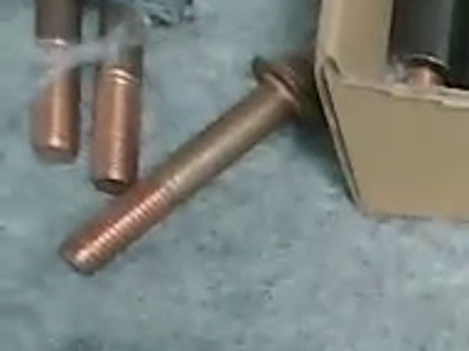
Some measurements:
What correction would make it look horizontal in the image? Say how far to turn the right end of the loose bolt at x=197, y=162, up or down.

Turn it 39 degrees down

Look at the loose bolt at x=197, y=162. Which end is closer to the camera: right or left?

Left

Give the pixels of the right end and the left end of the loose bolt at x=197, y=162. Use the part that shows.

x=318, y=64 and x=70, y=265

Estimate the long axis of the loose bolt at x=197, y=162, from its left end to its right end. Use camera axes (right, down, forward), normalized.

x=0.72, y=-0.65, z=0.24

